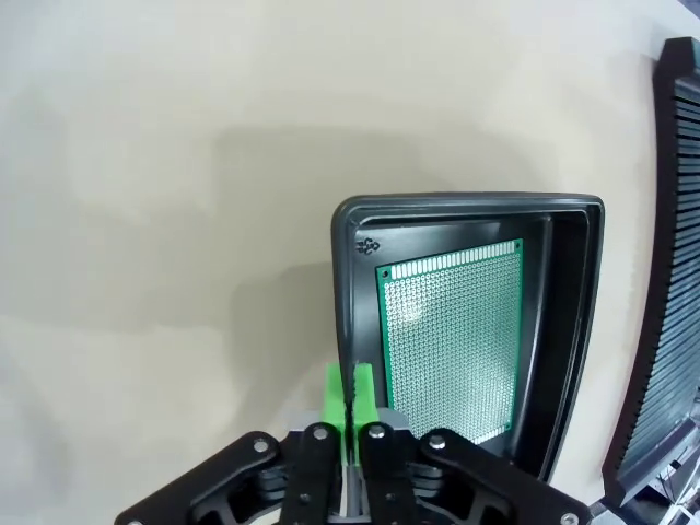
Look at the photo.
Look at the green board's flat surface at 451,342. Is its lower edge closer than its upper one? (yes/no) No
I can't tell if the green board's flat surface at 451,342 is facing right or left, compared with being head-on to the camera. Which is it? Right
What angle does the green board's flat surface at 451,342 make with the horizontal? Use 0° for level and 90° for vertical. 2°
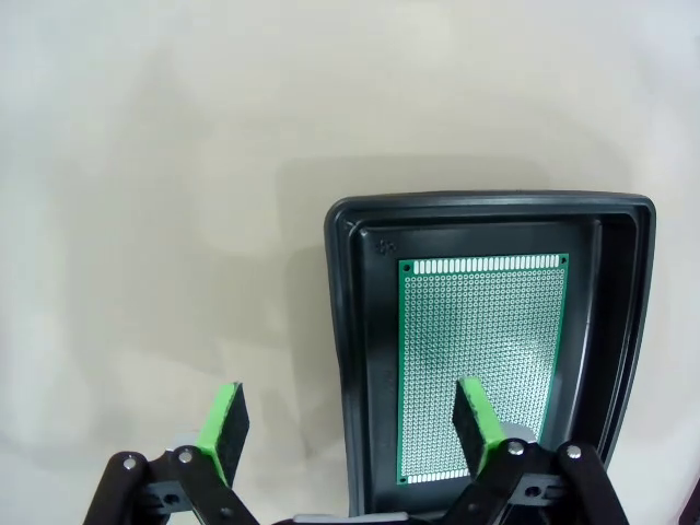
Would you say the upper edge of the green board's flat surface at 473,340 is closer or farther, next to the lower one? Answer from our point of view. Closer
